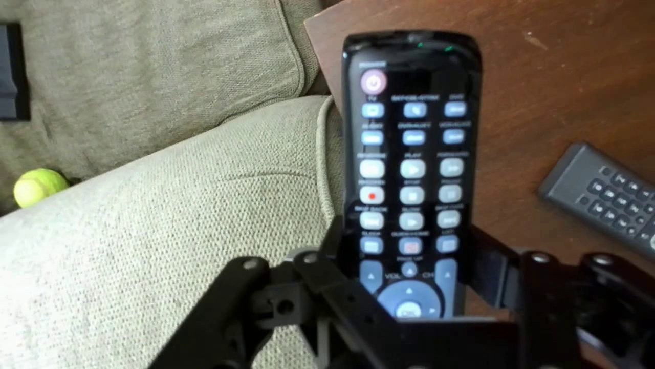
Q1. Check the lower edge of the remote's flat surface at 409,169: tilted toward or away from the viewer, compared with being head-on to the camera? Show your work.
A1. Normal (right, down, forward): (-0.06, 0.26, -0.96)
Result: away from the viewer

